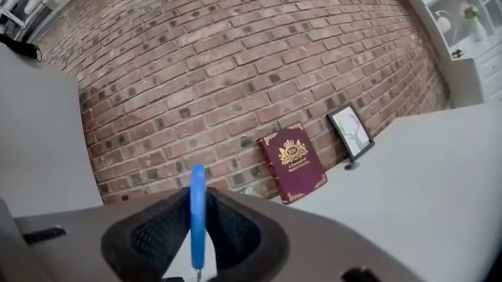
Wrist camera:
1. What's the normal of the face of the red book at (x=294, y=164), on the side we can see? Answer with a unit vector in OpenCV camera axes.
x=0.16, y=-0.19, z=-0.97
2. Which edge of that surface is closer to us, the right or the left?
Left.
